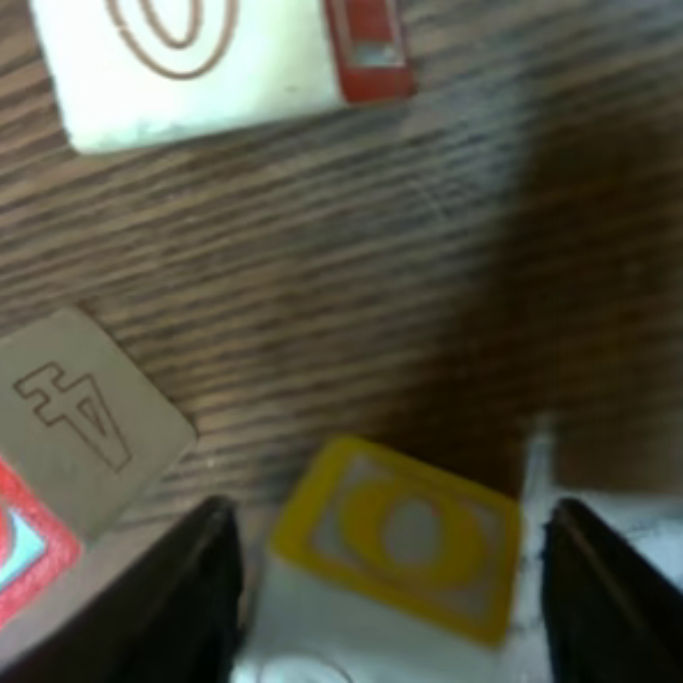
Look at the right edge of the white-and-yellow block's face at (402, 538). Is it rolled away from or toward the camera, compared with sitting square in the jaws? away
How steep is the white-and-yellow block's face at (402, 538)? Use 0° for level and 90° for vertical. 85 degrees
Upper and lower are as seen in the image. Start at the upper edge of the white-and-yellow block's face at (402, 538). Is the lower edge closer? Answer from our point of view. yes
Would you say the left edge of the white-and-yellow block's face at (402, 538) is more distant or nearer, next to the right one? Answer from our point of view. nearer
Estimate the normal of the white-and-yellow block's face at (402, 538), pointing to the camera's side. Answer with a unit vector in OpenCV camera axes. x=0.18, y=-0.85, z=-0.50
